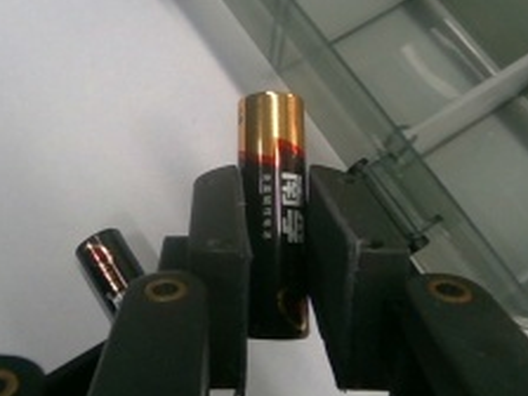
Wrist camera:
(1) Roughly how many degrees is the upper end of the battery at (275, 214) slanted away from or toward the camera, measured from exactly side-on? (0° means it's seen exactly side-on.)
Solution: 2° away
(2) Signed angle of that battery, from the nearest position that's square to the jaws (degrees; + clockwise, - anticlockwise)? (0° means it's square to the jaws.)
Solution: -3
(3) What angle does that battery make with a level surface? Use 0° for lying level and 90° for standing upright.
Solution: 12°
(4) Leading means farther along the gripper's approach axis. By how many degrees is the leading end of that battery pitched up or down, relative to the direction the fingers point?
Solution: 67° up
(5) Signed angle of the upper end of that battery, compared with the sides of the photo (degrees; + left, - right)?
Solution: 3
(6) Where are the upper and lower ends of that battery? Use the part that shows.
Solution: (267, 92) and (282, 338)
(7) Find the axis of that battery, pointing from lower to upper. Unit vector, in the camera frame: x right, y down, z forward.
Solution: (-0.06, -1.00, 0.07)
